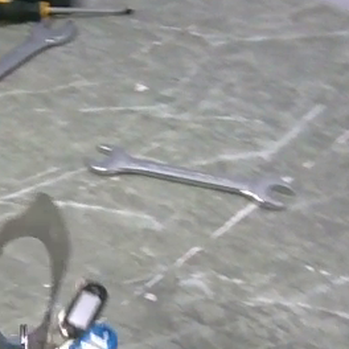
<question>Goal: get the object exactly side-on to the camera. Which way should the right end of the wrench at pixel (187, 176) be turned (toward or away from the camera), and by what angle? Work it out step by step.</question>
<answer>Ends: right (292, 198); left (88, 155)
Axis, left to right (right, down, forward): x=0.97, y=0.22, z=-0.14
Result: Turn it 7° away from the camera.</answer>
